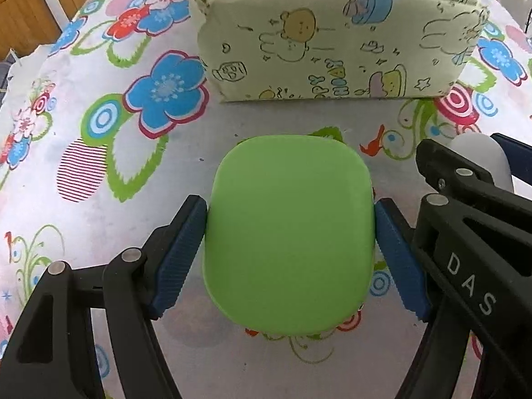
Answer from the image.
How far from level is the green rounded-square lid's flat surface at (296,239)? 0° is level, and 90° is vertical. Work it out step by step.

Normal (right, down, forward): (-0.14, -0.25, -0.96)
Up: (-0.06, -0.31, -0.95)
Result: 6°

